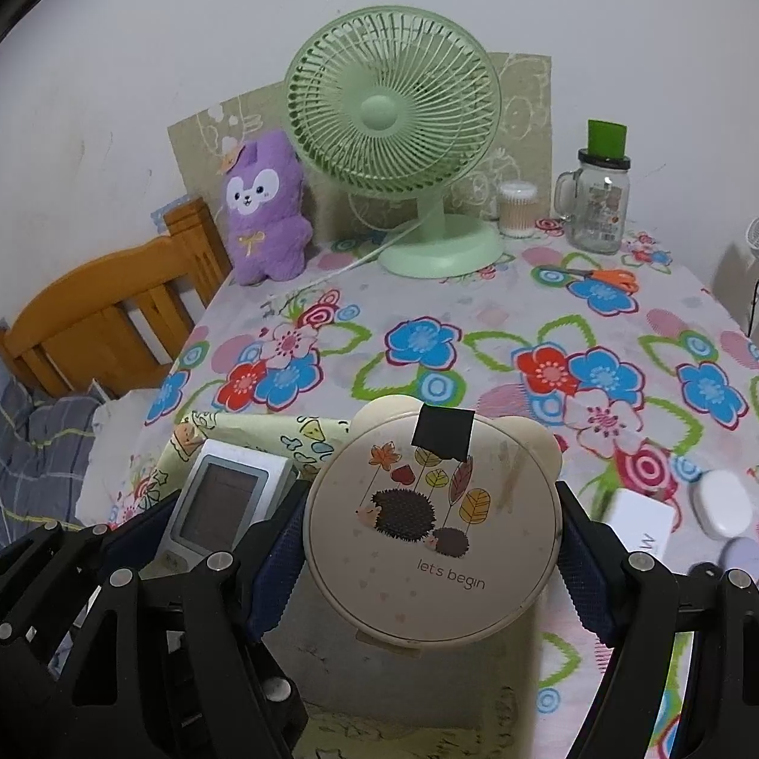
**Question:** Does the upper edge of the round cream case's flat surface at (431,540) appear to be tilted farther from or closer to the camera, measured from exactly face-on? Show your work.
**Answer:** Normal (right, down, forward): (-0.19, -0.66, -0.73)
Result: Farther

